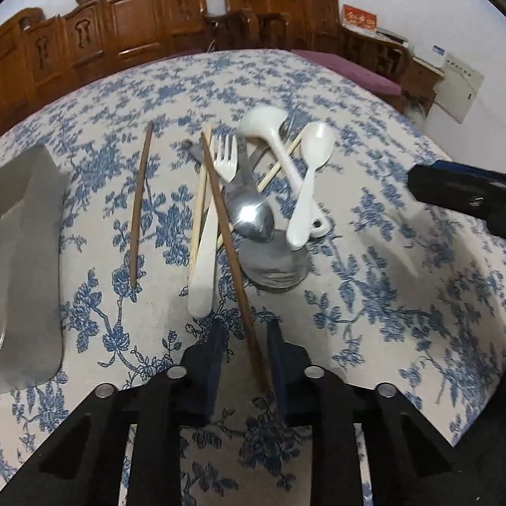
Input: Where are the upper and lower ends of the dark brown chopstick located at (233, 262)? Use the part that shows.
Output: (203, 133) and (265, 391)
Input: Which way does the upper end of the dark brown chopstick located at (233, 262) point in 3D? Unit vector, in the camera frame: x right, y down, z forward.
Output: x=-0.25, y=-0.87, z=0.43
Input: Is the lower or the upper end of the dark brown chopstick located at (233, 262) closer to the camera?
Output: lower
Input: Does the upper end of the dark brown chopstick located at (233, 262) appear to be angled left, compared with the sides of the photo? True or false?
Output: true
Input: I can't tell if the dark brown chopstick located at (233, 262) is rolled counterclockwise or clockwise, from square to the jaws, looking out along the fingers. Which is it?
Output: counterclockwise
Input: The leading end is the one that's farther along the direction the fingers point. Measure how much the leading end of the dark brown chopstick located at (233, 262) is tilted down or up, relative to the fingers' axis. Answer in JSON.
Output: {"direction": "up", "degrees": 51}
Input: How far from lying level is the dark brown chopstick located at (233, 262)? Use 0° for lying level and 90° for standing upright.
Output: 3°
